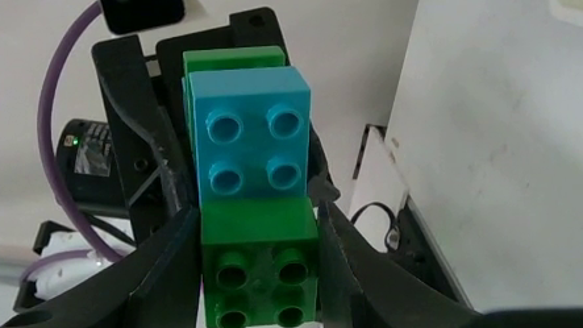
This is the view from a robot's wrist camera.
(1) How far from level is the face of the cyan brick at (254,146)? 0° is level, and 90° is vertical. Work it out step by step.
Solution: Normal (right, down, forward): x=0.11, y=0.41, z=-0.90
Up: x=-0.98, y=-0.12, z=-0.13
Result: 88°
